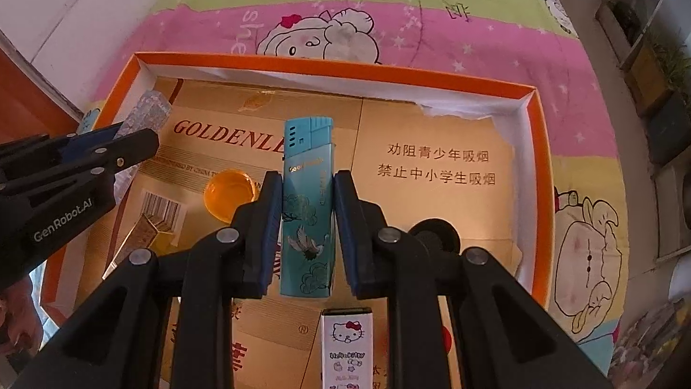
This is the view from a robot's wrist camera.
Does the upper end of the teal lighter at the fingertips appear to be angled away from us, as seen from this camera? Yes
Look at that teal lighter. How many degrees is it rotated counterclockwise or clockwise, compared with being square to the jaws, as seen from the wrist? 1 deg counterclockwise
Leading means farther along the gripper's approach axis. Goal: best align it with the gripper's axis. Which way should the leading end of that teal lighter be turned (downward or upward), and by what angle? Turn it 47 deg downward
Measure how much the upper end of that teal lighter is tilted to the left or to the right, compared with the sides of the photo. 1 deg to the left
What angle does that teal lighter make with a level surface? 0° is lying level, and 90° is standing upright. 6 deg
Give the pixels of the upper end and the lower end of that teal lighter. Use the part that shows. <307, 116> and <309, 298>
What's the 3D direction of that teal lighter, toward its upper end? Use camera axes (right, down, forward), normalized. (-0.05, -0.98, 0.17)
